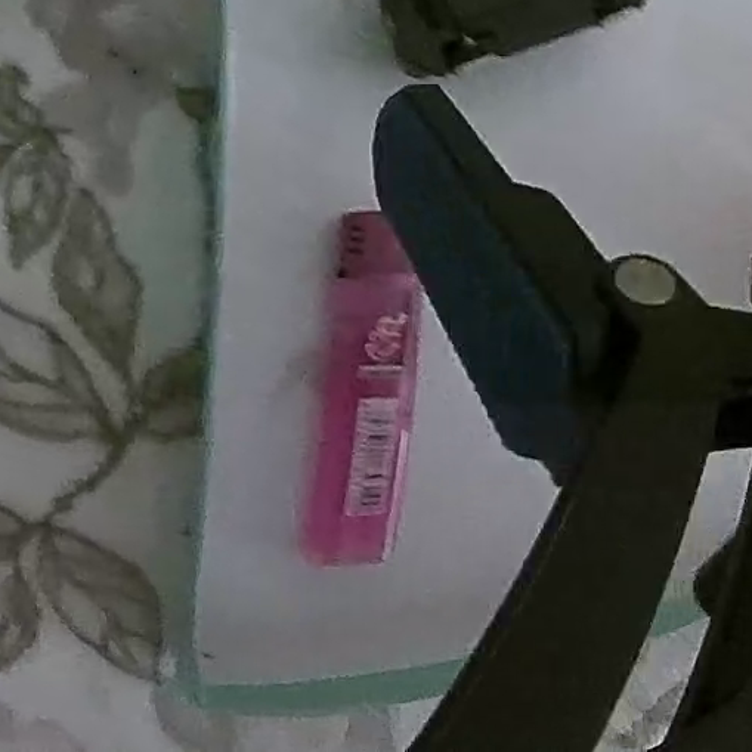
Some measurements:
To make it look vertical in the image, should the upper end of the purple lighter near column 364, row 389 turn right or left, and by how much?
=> Turn it left by 5°
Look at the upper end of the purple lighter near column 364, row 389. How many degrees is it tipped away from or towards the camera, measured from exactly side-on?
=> Towards by 5°
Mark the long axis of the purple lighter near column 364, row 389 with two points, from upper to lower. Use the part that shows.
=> column 374, row 211 and column 345, row 565
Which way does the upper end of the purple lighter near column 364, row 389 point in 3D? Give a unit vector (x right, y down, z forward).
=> (0.03, -1.00, -0.06)
